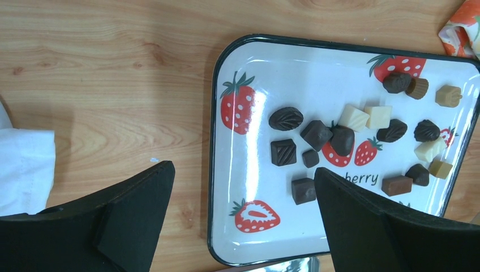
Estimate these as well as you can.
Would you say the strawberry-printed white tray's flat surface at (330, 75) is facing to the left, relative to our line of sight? No
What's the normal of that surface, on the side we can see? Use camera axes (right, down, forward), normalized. [0.22, 0.29, -0.93]
